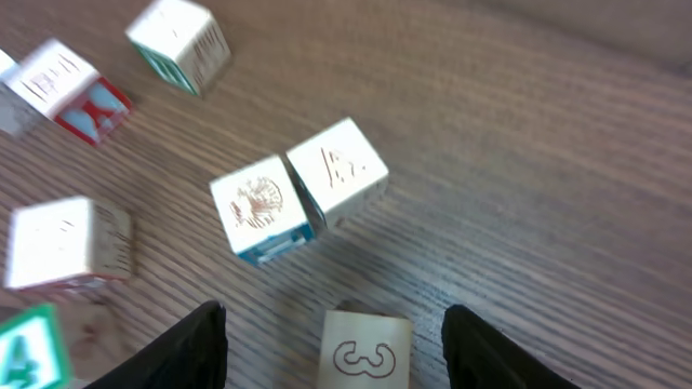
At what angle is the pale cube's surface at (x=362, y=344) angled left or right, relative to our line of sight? 1° left.
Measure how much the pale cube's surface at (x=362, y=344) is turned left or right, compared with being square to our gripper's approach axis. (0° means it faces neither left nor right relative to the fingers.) 5° left.
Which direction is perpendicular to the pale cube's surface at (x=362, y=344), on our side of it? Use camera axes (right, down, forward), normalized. x=-0.06, y=-0.31, z=-0.95
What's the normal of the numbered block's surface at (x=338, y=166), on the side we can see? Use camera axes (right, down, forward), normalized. x=-0.01, y=-0.31, z=-0.95
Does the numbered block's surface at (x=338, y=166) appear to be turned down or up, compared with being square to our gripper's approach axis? Up.
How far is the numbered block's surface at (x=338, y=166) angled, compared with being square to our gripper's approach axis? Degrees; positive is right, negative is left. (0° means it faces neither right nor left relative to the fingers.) -2
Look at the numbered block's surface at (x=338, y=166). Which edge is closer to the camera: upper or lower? The lower edge.
